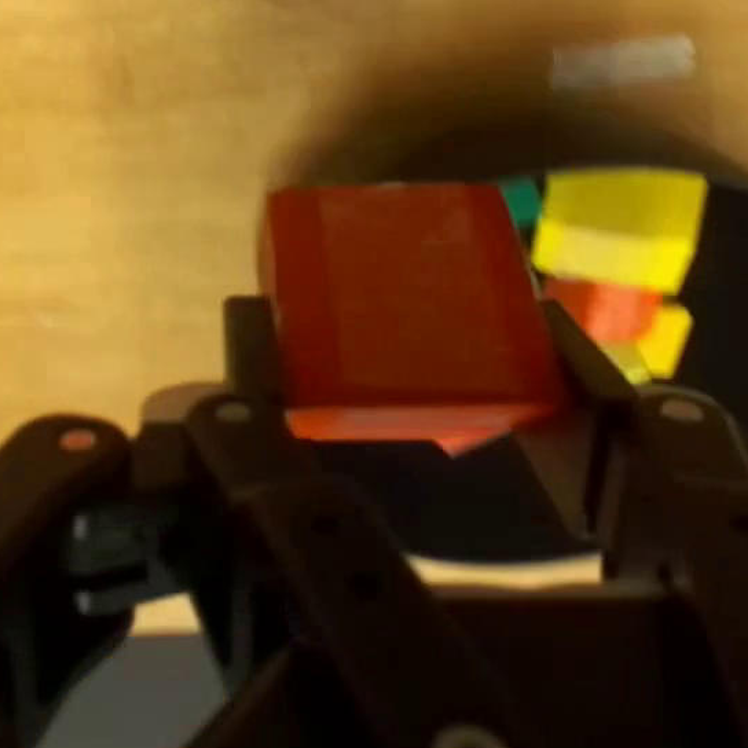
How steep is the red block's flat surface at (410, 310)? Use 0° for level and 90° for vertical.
81°
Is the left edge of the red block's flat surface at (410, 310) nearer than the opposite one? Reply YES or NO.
YES
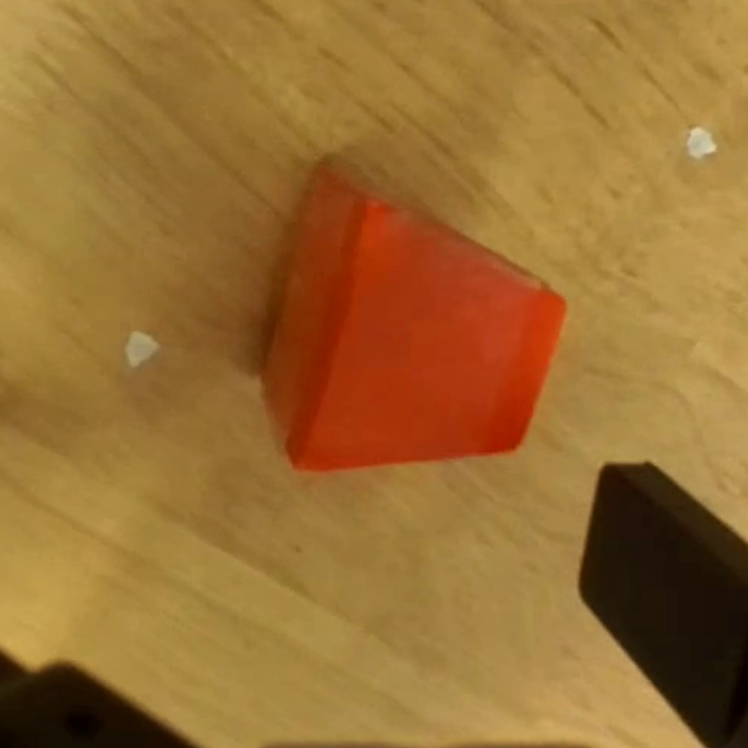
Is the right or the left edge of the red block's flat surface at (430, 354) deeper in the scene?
right
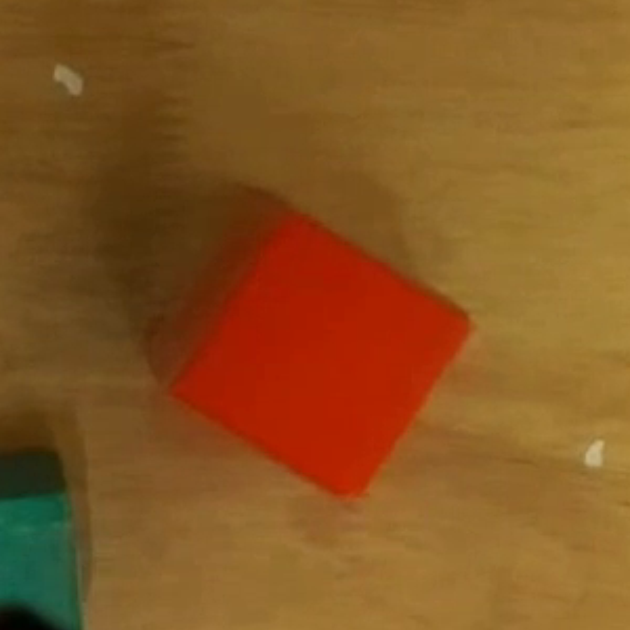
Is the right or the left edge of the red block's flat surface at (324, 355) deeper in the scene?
right
